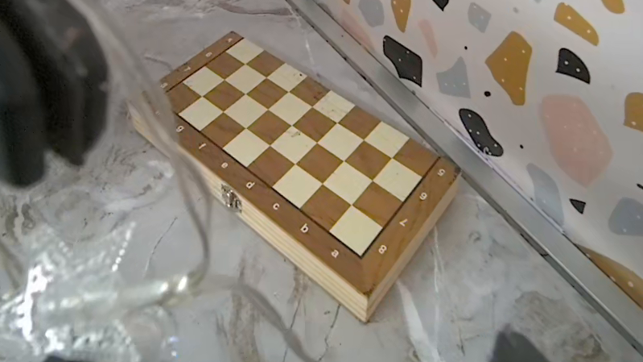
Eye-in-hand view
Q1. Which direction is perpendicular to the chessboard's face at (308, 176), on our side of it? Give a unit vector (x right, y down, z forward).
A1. (0.03, -0.61, -0.79)

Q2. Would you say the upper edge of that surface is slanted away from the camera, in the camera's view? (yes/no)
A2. Yes

